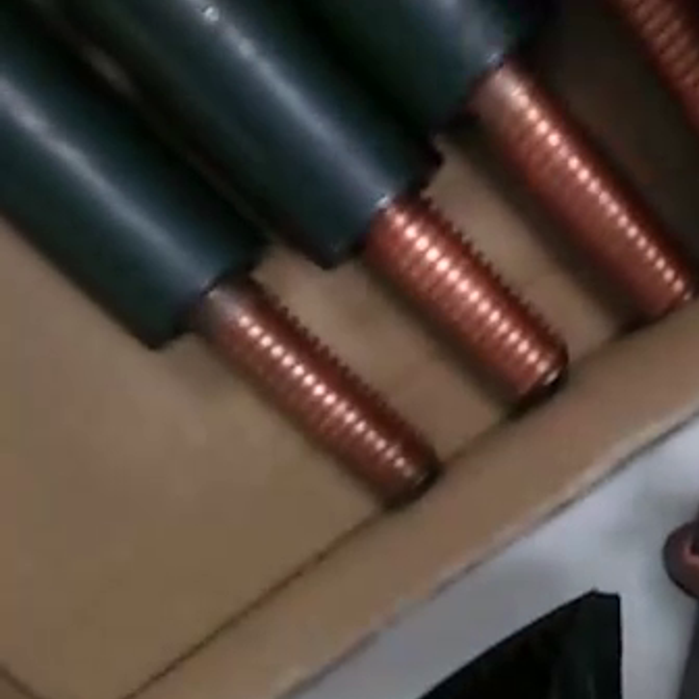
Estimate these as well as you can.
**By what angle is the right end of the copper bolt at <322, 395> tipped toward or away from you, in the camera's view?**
5° away

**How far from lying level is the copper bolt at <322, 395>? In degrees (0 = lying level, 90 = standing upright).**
5°

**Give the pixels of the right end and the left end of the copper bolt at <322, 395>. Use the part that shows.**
<426, 488> and <206, 293>

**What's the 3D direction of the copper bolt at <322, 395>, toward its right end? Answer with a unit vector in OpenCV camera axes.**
x=0.72, y=0.69, z=0.07

